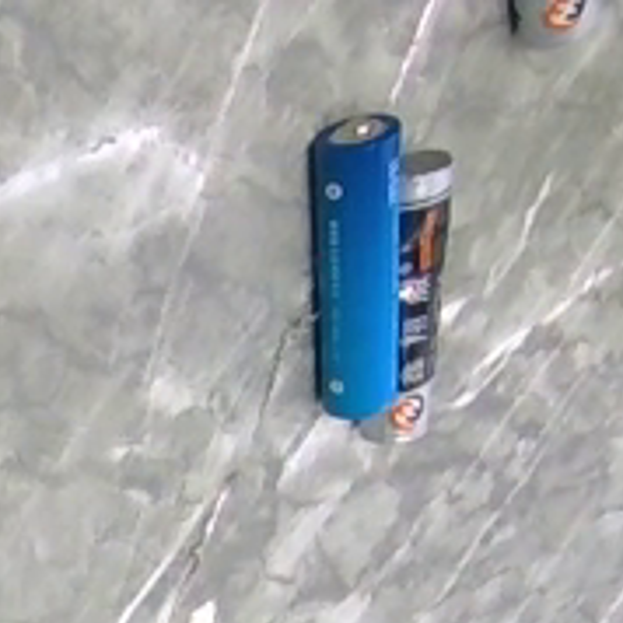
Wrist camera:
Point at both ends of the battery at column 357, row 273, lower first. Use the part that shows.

column 359, row 419 and column 354, row 117

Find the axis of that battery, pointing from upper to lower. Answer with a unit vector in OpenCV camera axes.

x=0.11, y=0.89, z=0.45

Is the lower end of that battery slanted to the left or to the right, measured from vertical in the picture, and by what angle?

1° right

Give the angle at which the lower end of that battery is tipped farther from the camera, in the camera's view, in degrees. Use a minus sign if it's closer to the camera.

26

